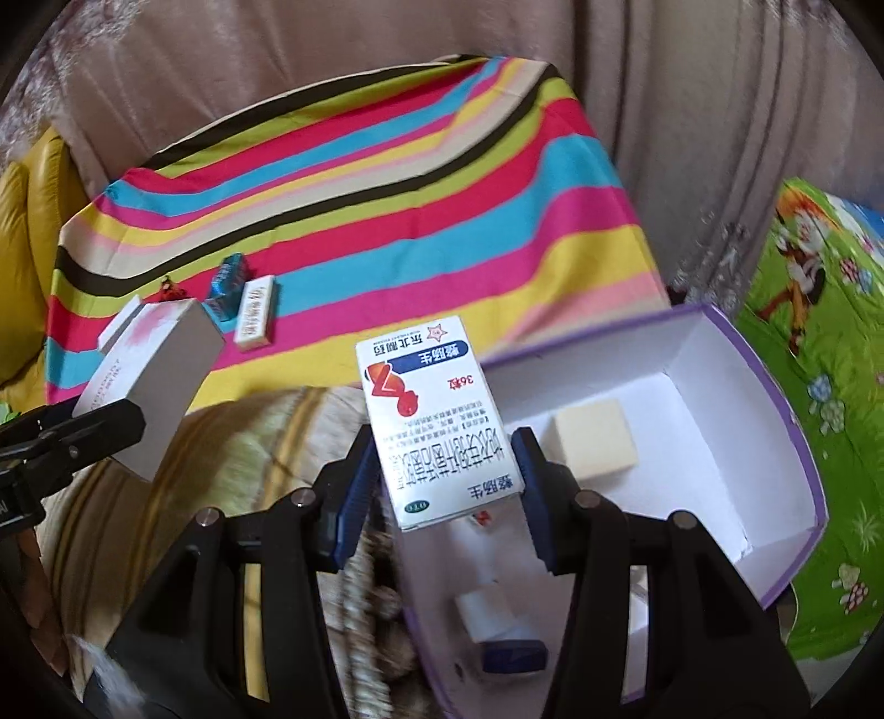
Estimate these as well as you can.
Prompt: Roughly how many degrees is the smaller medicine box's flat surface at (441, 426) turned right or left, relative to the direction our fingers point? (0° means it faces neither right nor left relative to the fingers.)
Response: 4° left.

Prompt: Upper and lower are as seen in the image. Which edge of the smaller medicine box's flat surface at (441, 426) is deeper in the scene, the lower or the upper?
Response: Upper.

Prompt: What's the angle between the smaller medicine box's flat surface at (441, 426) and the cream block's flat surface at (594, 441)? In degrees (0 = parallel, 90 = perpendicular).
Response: 9°.

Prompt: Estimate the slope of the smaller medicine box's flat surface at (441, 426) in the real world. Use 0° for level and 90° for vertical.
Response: 9°.

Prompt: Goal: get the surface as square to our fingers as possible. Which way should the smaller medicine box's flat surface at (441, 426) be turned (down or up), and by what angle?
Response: Turn it 43° down.

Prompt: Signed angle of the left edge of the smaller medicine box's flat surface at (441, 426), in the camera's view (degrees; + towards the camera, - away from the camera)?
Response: -4

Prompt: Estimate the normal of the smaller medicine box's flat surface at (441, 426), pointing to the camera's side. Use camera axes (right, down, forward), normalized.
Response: (-0.06, -0.43, -0.90)

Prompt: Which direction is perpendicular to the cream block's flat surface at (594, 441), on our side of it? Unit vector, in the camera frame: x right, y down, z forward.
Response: (-0.13, -0.56, -0.82)

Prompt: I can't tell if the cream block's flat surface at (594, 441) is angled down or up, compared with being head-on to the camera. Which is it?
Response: Up.

